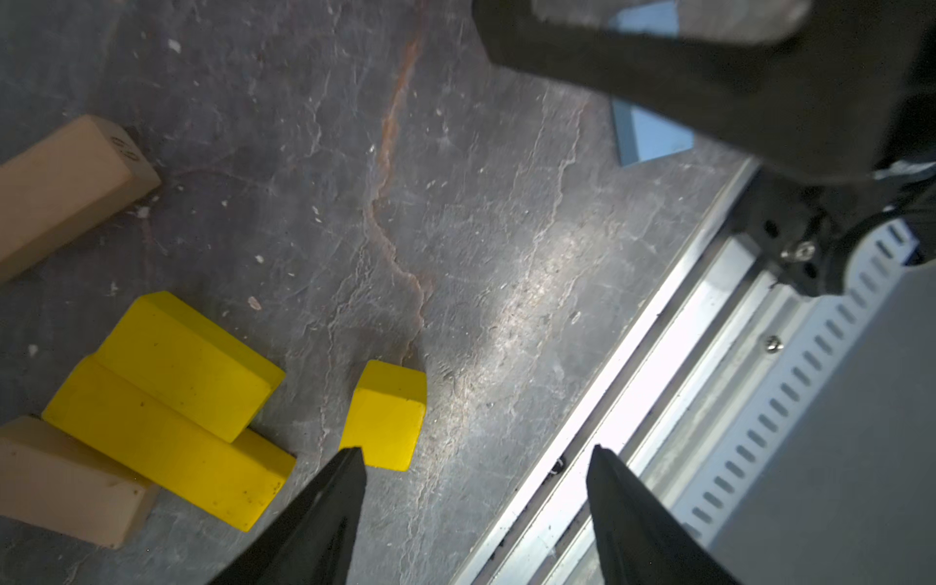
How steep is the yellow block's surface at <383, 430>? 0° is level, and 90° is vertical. 3°
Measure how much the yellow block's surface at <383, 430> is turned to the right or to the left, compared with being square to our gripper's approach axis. 10° right
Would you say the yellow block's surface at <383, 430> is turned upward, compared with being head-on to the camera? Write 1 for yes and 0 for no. 0
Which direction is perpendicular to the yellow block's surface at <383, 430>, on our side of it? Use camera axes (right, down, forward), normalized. x=0.15, y=0.11, z=-0.98
